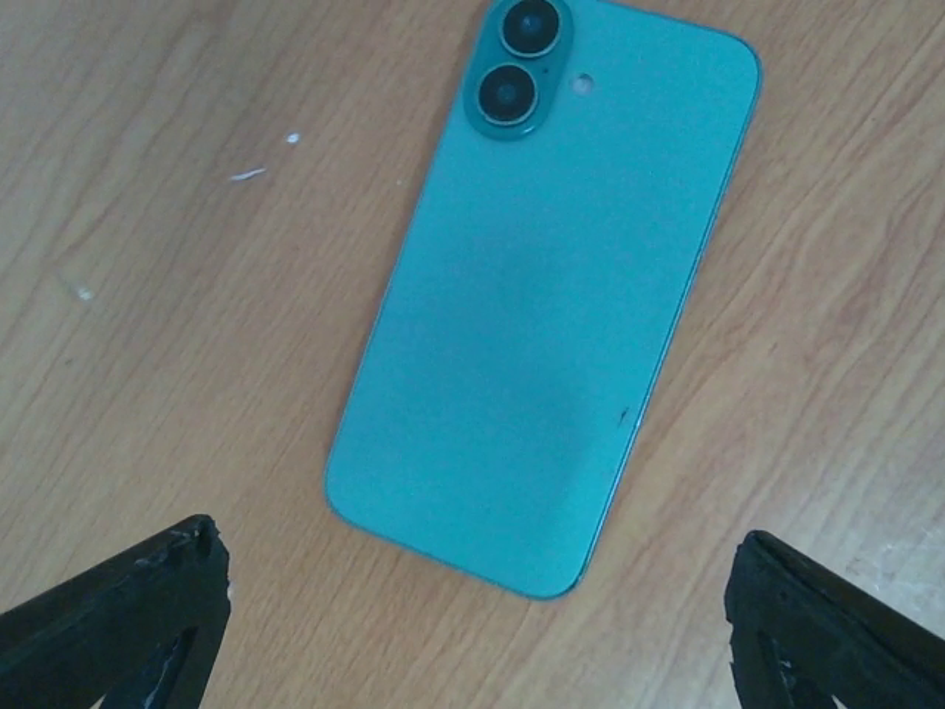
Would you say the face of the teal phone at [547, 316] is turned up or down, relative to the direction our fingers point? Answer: Up
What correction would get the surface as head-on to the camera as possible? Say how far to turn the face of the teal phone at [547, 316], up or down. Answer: Turn it 6° down
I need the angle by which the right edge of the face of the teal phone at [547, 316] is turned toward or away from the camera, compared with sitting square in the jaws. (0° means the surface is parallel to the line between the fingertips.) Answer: 7° toward
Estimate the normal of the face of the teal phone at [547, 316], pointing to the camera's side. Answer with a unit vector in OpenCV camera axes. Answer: (-0.14, -0.03, -0.99)
